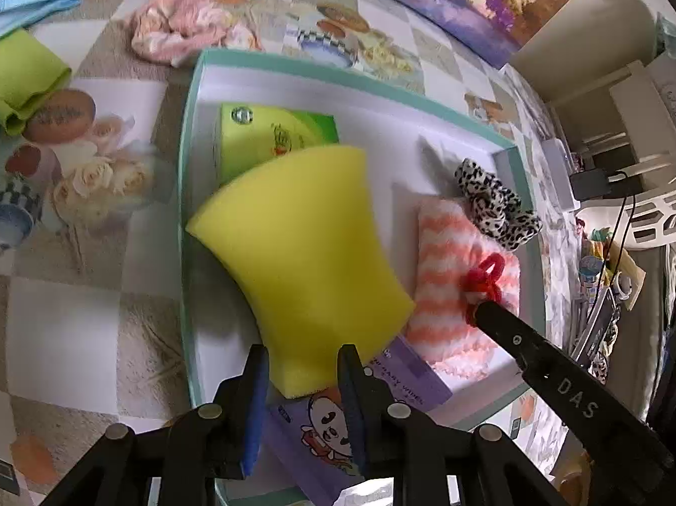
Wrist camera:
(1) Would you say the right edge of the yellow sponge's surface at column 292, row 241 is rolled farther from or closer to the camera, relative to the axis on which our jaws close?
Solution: Farther.
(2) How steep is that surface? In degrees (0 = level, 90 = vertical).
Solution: 13 deg.
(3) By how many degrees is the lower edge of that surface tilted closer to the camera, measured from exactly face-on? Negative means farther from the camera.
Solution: 0
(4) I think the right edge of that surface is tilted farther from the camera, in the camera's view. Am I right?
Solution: Yes.
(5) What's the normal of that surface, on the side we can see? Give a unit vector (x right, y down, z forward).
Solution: [0.37, 0.04, -0.93]
